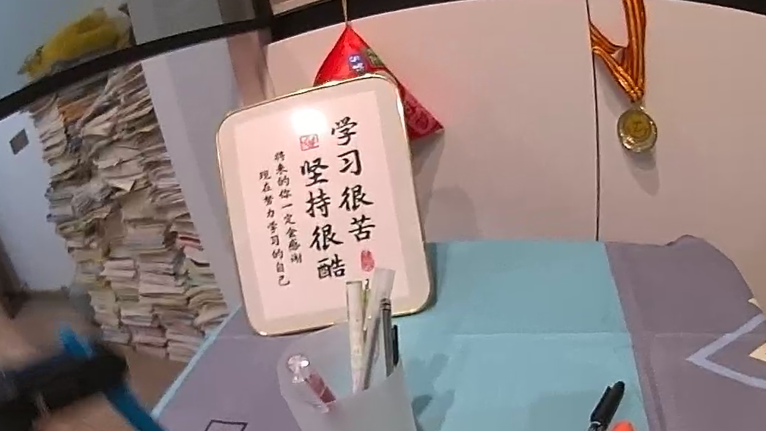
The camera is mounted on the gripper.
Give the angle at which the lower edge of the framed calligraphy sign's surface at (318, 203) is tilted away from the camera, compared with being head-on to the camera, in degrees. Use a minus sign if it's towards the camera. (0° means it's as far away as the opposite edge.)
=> -5
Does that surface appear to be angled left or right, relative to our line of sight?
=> Left
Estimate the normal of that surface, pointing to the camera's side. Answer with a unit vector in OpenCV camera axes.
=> x=-0.10, y=-0.06, z=-0.99
